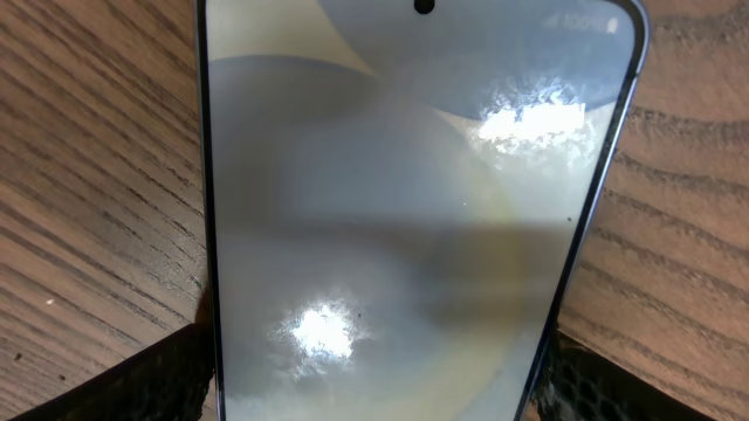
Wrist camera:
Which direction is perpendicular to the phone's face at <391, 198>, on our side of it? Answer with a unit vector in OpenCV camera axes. [-0.01, 0.34, -0.94]
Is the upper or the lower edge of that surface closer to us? upper
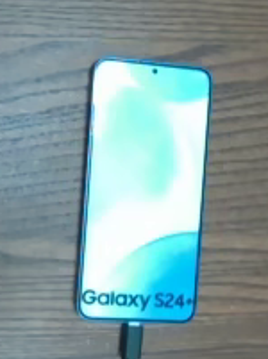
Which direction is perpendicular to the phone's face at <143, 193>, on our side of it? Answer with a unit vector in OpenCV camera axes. [0.33, 0.01, -0.94]
